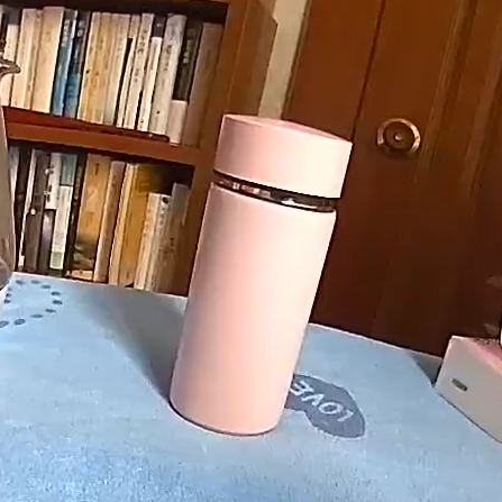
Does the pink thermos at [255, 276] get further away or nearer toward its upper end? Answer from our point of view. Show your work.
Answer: Ends: upper [283, 121]; lower [224, 434]
Axis, lower to upper (right, down, forward): x=0.18, y=-0.96, z=-0.23
Result: Nearer.
